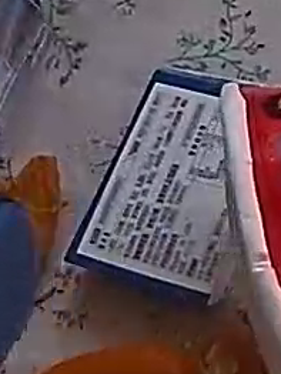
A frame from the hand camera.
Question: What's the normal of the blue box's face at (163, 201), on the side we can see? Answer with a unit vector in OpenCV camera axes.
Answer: (-0.21, -0.48, -0.85)

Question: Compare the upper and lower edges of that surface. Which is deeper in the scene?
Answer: upper

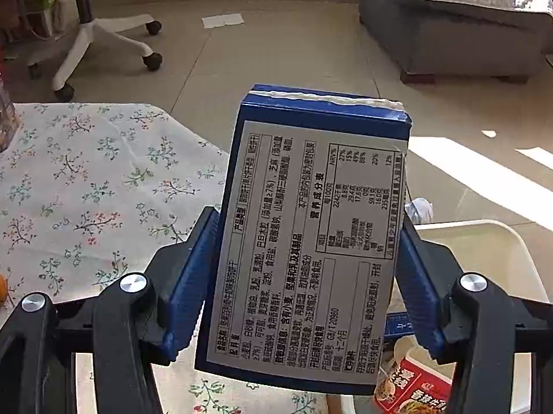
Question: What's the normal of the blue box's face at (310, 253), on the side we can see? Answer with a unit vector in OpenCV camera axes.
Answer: (-0.07, -0.10, -0.99)

